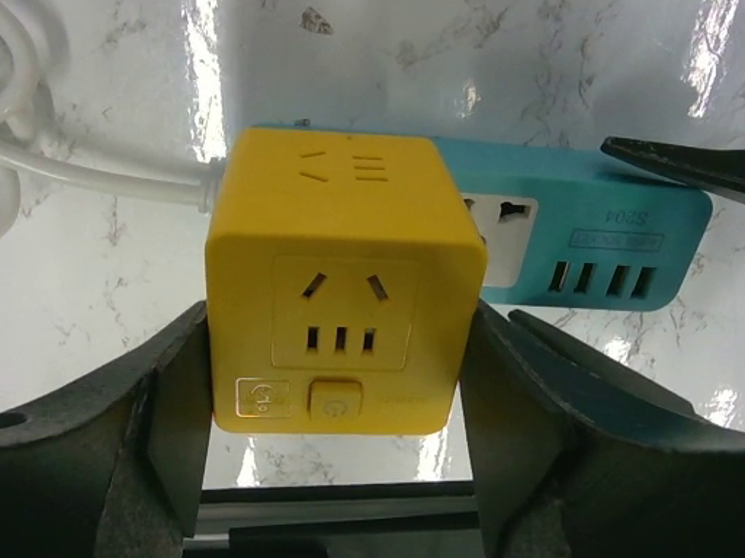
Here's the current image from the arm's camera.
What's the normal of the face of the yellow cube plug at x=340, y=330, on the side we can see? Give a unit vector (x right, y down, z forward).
(0.11, 0.54, -0.84)

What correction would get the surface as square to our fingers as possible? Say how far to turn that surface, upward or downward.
turn it 21° down

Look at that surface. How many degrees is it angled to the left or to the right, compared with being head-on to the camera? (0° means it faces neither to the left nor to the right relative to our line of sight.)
4° right

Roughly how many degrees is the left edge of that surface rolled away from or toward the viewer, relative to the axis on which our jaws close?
4° toward

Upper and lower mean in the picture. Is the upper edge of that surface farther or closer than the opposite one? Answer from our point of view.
closer

